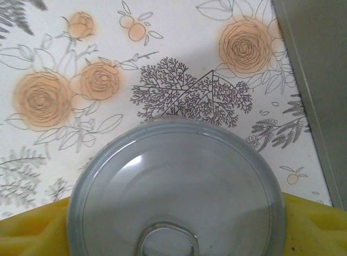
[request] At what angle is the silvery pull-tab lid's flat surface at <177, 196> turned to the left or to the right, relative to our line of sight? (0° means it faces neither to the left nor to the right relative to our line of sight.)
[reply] to the right by 5°
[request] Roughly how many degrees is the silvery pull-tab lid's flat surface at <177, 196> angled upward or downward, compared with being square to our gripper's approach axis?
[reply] upward by 29°
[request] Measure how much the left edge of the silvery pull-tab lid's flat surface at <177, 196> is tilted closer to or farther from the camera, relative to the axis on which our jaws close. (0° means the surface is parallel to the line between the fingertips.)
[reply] closer to the camera by 5°
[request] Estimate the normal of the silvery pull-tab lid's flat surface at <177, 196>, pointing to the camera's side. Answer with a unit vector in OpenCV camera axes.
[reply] [0.07, -0.04, -1.00]
